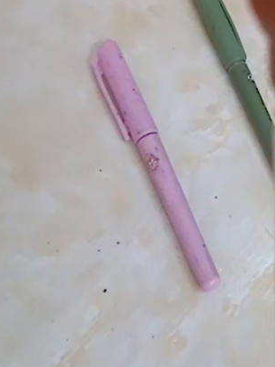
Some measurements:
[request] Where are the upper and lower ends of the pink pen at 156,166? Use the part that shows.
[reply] 99,43 and 214,288
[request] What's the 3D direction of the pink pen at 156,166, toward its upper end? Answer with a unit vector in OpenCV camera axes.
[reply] x=-0.42, y=-0.86, z=0.29
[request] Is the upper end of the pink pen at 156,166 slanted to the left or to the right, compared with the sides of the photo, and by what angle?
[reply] To the left by 25°.
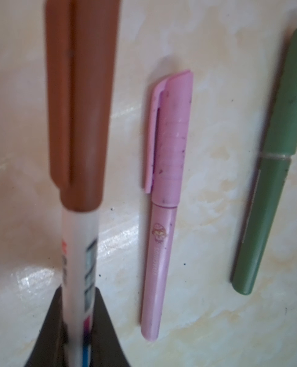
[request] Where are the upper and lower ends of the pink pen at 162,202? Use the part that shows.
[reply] 174,71 and 150,340
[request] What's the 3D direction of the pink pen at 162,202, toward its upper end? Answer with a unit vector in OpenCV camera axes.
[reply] x=0.07, y=-0.97, z=-0.25
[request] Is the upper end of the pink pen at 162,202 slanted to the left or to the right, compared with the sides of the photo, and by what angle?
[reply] To the right by 5°.
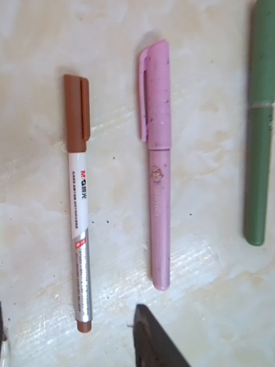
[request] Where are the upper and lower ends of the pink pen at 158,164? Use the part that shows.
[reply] 153,41 and 163,290
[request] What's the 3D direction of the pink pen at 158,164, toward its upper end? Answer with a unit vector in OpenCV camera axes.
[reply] x=-0.03, y=-0.98, z=-0.18
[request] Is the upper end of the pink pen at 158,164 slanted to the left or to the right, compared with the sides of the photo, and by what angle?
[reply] To the left by 2°.
